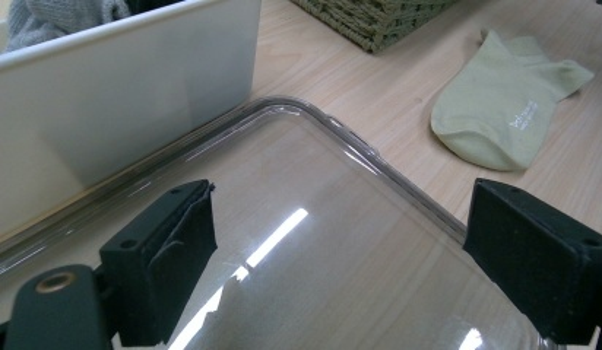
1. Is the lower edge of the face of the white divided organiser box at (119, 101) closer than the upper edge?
Nope.
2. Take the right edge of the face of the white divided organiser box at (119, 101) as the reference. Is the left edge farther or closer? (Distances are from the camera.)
Closer.
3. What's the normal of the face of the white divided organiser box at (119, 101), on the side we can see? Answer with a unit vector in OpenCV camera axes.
(0.70, 0.67, -0.23)
